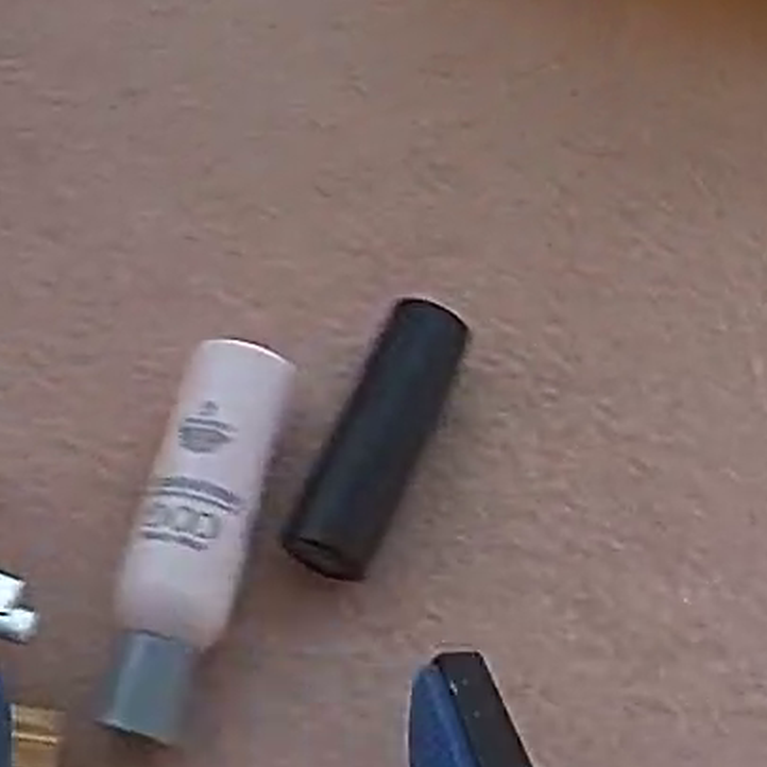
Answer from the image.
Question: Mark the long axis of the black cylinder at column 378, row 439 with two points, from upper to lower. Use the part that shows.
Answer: column 439, row 305 and column 315, row 572

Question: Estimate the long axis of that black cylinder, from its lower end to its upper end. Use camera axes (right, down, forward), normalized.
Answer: x=0.38, y=-0.81, z=0.44

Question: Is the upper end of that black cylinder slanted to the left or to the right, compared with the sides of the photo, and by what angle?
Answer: to the right by 25 degrees

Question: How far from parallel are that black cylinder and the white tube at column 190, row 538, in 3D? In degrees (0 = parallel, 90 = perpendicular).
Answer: 13 degrees

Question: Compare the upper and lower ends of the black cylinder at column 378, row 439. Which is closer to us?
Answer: the lower end

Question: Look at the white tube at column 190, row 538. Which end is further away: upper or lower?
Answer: the upper end

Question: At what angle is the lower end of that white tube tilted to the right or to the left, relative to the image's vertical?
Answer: to the left by 15 degrees

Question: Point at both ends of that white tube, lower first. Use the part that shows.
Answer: column 137, row 735 and column 243, row 341

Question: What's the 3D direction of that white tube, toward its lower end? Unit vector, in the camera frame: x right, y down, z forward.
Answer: x=-0.20, y=0.91, z=-0.36

